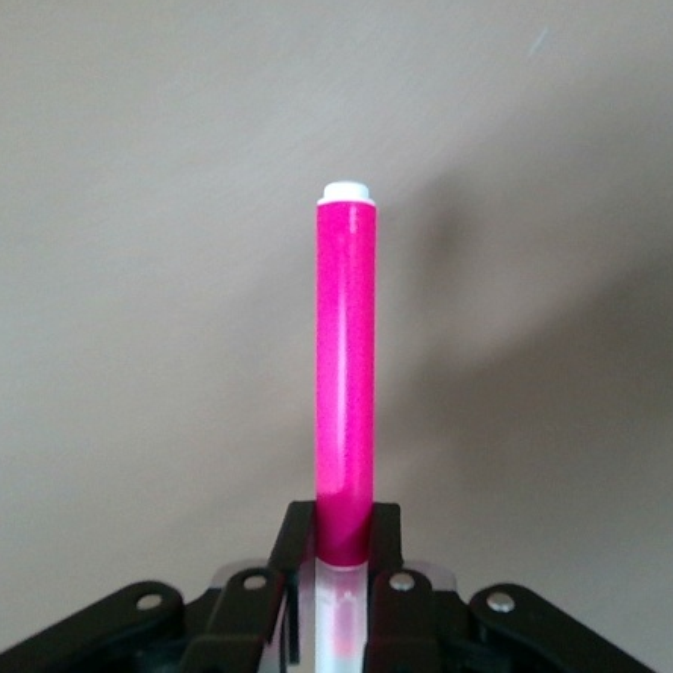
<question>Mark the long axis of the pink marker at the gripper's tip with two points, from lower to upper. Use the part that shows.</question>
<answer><344, 566> and <347, 182></answer>
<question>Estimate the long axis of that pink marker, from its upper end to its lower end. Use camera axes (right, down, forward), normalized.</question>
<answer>(-0.01, 0.99, 0.11)</answer>
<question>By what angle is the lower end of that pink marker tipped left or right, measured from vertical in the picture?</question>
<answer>1° left</answer>
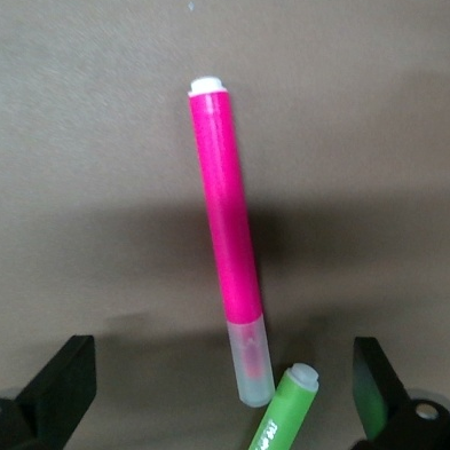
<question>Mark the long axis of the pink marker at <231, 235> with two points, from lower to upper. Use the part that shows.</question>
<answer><259, 406> and <205, 77></answer>
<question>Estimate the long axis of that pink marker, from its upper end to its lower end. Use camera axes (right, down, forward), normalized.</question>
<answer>(0.16, 0.96, 0.24)</answer>
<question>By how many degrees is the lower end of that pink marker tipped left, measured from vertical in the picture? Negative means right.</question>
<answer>-9</answer>
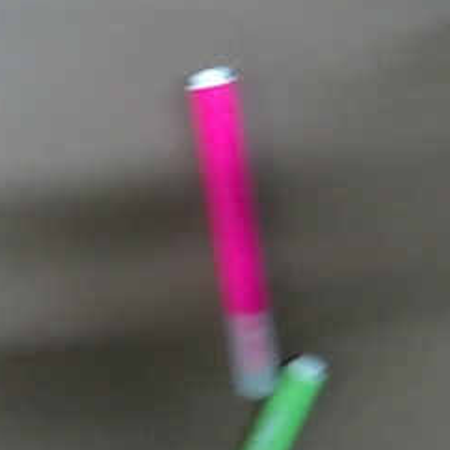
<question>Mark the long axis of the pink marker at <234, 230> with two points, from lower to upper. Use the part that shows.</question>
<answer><260, 397> and <209, 68></answer>
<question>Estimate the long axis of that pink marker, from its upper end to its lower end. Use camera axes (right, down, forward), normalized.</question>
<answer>(0.14, 0.94, 0.30)</answer>
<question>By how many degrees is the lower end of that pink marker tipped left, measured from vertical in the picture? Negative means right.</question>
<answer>-9</answer>
